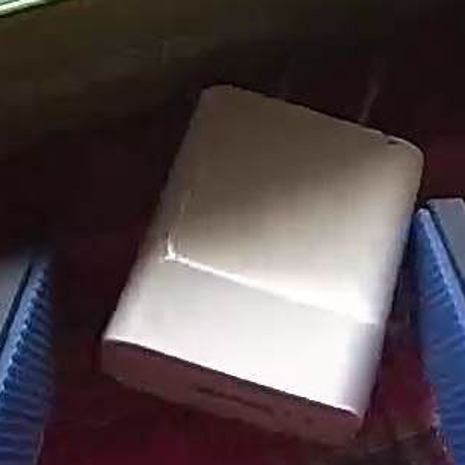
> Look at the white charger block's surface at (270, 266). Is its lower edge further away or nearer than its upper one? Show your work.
Normal (right, down, forward): x=0.12, y=-0.46, z=-0.88
Result: Nearer
